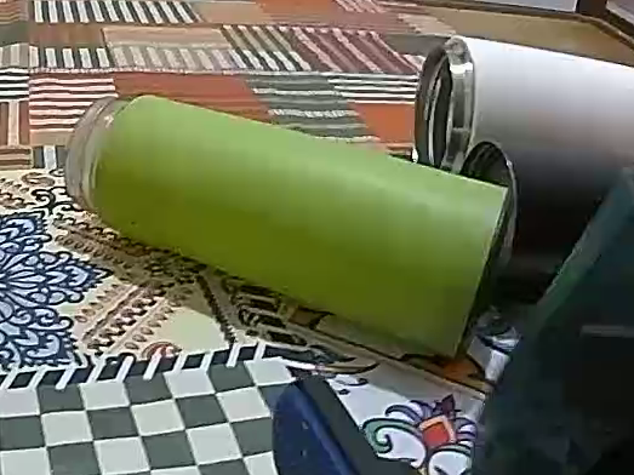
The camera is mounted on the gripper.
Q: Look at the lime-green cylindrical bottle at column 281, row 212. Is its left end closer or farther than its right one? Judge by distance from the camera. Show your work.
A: Ends: left column 72, row 137; right column 486, row 290
Axis, right to left (right, down, forward): (-0.91, -0.34, 0.24)
Result: Farther
